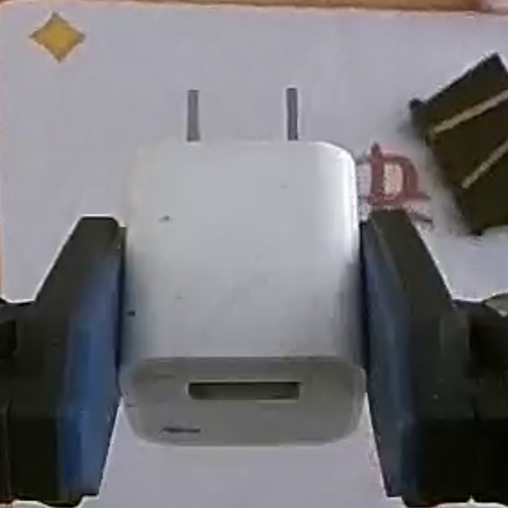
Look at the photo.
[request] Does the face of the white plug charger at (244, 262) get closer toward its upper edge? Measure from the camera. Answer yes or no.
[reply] no
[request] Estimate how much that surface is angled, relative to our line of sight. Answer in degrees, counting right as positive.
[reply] -1
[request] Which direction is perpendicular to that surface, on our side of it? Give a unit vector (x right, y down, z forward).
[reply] x=-0.02, y=-0.50, z=-0.87
